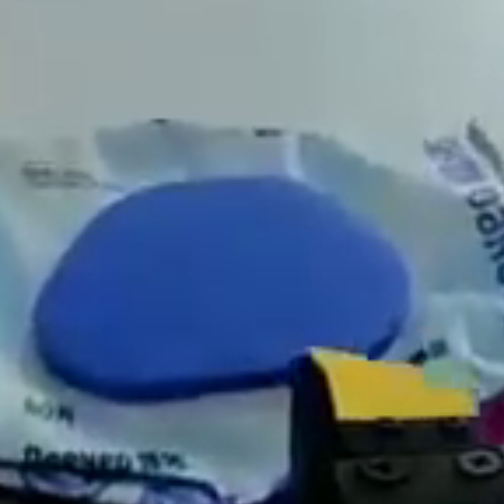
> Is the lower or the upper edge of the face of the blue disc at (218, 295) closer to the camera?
lower
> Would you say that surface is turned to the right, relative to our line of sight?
yes
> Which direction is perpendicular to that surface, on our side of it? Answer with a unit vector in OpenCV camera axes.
(0.18, -0.58, -0.80)
